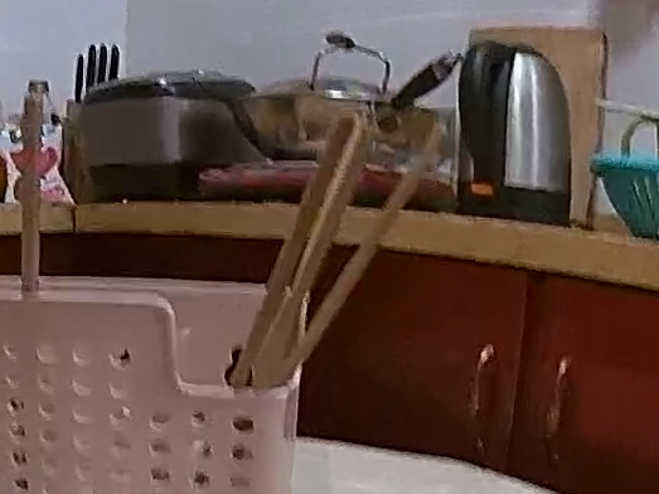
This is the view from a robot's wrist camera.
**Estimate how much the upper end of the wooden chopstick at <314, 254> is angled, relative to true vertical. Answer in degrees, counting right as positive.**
18

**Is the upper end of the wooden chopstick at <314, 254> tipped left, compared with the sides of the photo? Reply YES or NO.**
NO

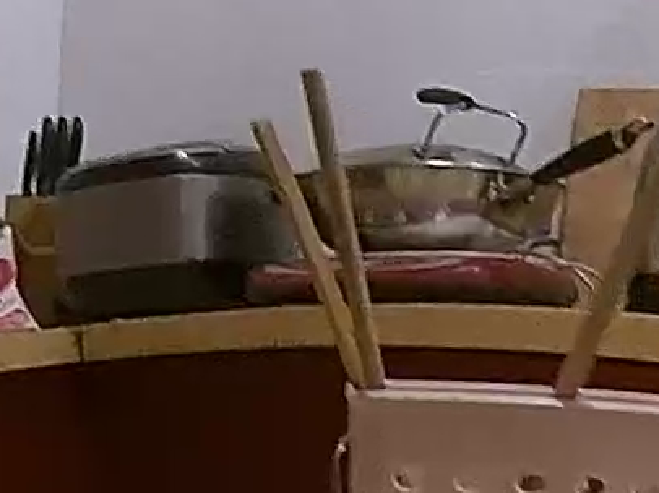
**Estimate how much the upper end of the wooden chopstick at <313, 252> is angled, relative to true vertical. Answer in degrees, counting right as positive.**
-20

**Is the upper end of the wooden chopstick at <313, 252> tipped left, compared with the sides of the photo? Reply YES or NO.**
YES

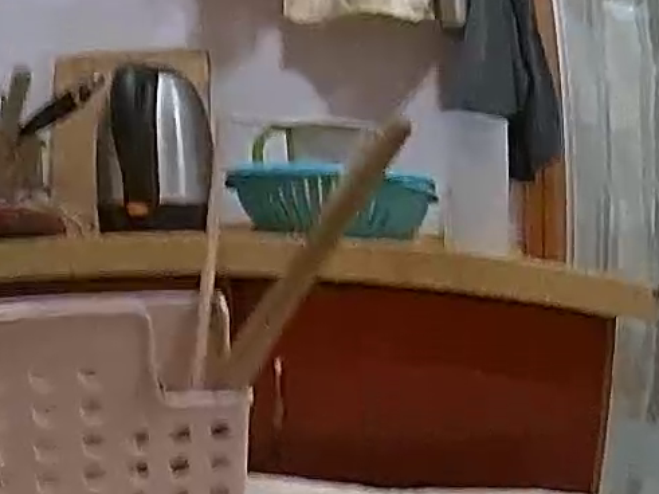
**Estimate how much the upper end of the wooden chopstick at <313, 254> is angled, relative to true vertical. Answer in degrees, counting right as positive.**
31

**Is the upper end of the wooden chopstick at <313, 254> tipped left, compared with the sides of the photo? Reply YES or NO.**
NO

